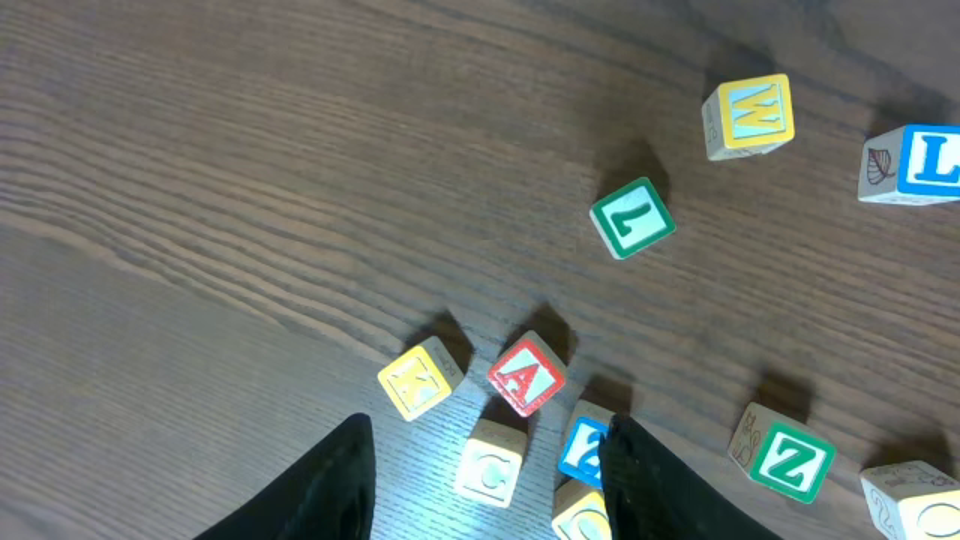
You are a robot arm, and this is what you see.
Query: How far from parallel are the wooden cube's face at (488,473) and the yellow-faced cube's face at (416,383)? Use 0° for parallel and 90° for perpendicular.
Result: 1°
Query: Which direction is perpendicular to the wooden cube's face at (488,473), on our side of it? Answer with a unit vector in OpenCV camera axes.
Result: x=-0.18, y=0.03, z=-0.98
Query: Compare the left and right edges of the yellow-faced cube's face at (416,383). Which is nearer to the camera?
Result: right
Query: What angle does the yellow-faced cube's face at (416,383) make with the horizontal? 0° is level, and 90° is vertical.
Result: 1°
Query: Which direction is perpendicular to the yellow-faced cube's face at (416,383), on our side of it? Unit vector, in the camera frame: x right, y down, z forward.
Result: x=-0.17, y=0.03, z=-0.98
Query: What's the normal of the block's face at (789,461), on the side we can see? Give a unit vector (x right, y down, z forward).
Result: x=-0.19, y=0.03, z=-0.98
